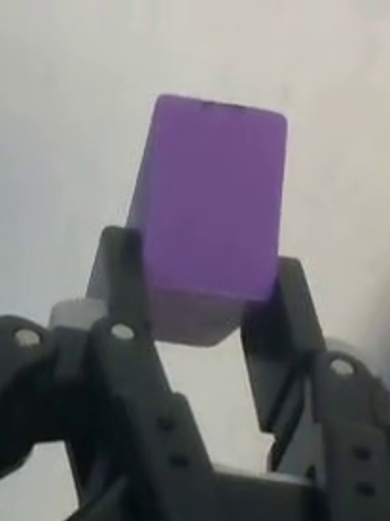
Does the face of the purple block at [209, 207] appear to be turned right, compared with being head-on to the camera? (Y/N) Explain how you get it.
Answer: Normal (right, down, forward): x=0.21, y=-0.43, z=-0.88
Result: Y
